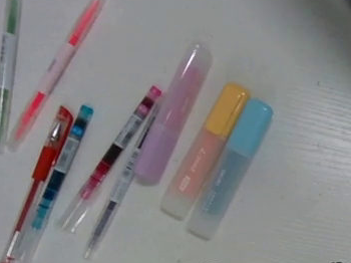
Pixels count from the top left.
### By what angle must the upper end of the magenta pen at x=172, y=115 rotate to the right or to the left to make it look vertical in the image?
turn it 24° left

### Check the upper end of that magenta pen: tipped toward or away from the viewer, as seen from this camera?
away

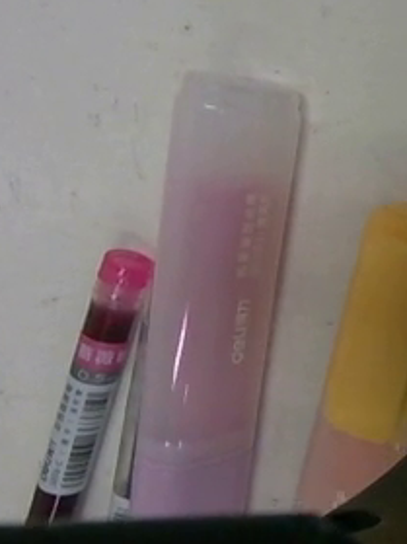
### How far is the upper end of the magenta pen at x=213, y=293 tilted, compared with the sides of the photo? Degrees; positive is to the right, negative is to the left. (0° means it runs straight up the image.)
6

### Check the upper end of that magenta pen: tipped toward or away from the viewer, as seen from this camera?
toward

